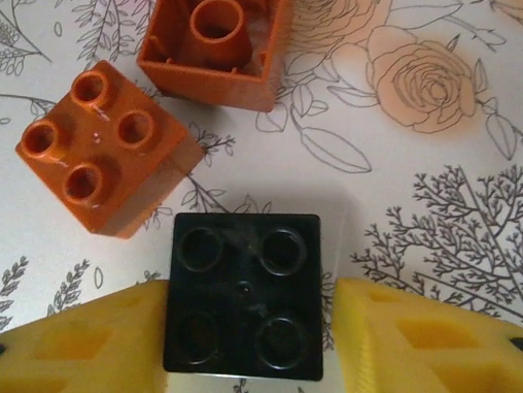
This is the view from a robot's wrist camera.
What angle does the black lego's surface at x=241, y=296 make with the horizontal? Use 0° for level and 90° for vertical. 3°
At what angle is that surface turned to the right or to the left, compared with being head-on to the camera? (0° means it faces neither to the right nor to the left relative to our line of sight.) to the left by 6°
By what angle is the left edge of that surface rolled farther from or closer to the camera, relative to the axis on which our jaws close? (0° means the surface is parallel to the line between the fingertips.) farther from the camera by 5°
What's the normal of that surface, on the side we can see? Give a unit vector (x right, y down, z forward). [-0.06, -0.17, -0.98]
